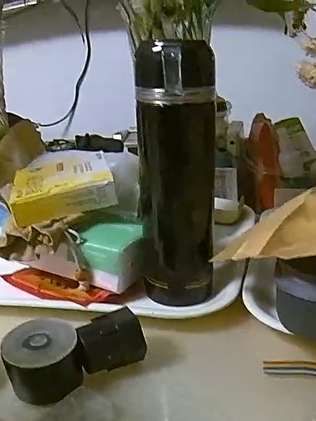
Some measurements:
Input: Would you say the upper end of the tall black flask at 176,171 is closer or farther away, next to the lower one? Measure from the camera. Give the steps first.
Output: Ends: upper 173,39; lower 177,305
Axis, lower to upper (right, down, forward): [-0.03, -0.92, -0.39]
Result: closer
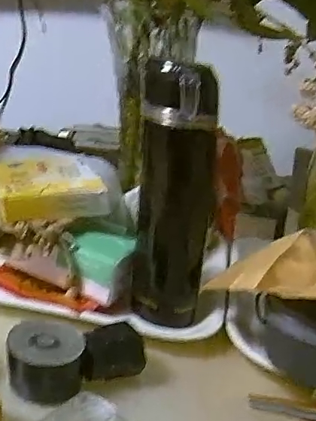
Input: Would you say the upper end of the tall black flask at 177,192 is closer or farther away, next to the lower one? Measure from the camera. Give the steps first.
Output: Ends: upper 181,61; lower 162,325
Axis, lower to upper (right, down, forward): [0.12, -0.93, -0.35]
Result: closer
